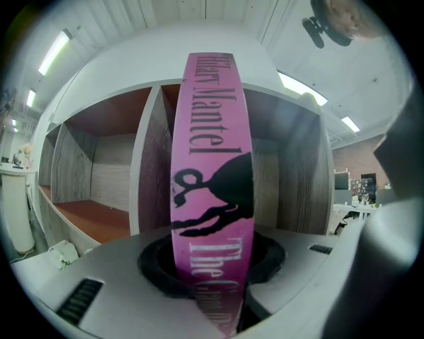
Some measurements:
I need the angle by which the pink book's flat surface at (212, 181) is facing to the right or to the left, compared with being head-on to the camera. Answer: 0 degrees
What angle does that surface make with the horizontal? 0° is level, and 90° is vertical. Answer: 90 degrees
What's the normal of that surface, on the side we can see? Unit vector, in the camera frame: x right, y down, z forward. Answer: (-0.01, -0.13, -0.99)
